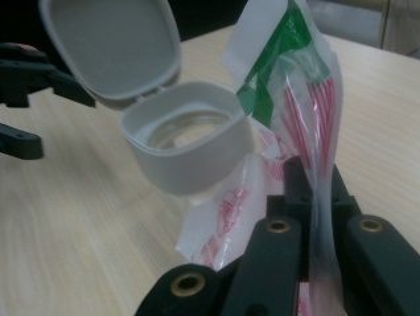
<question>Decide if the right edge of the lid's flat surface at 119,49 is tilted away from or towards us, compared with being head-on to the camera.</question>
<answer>Away.</answer>
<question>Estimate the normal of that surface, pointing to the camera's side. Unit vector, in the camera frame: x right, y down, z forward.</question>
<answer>x=0.61, y=0.37, z=-0.70</answer>
